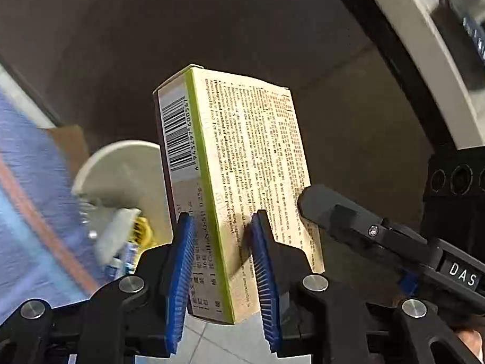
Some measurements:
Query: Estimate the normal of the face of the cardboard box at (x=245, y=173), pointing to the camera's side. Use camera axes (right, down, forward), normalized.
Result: (0.69, -0.15, -0.71)
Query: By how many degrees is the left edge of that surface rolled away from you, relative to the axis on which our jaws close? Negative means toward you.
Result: -39
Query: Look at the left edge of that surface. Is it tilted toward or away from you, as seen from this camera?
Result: Toward
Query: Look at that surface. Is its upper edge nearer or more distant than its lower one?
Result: More distant
